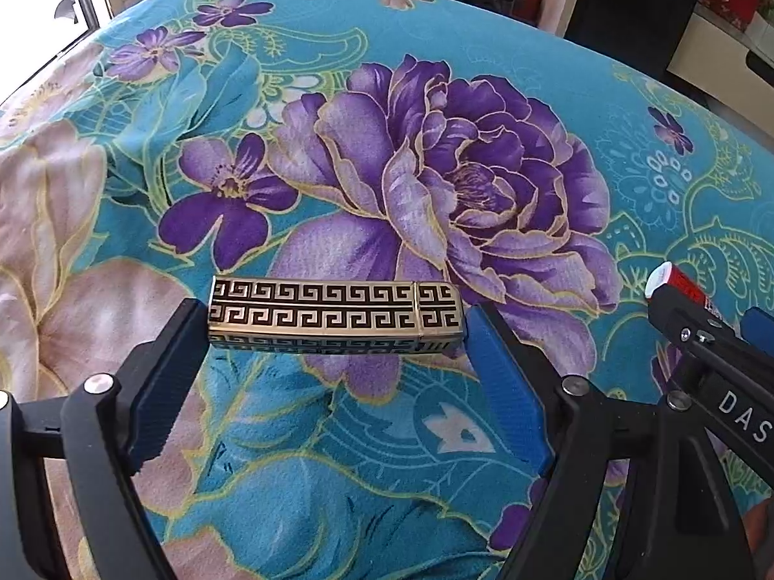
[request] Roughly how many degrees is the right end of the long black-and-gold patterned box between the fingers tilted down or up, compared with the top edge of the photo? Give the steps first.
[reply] Ends: right (466, 320); left (208, 307)
Result: 3° down
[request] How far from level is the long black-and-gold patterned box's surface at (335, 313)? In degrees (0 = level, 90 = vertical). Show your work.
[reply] Normal (right, down, forward): [0.07, -0.58, -0.81]
Up: [0.13, -0.39, -0.91]
Result: 13°
